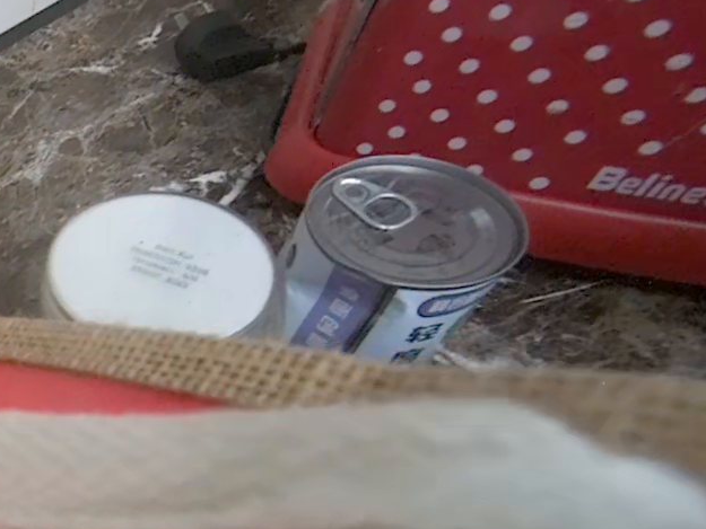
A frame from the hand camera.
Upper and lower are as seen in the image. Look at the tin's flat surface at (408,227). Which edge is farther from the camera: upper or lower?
the upper edge
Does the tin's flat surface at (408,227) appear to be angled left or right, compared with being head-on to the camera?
right
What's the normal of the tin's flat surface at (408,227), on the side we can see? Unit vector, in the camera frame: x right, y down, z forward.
(0.30, -0.66, -0.69)
